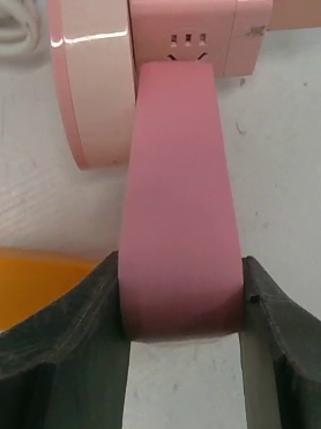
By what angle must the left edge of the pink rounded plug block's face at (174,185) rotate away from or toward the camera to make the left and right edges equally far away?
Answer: turn it away from the camera by 1 degree
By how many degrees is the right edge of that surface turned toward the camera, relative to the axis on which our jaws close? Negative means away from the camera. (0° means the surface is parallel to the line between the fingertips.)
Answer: -3
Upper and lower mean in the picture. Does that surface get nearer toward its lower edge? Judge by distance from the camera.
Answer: yes
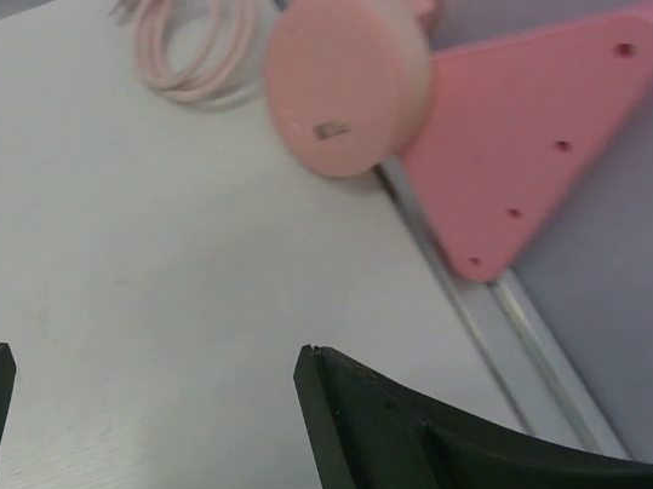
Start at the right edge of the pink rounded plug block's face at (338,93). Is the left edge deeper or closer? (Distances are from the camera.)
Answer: deeper
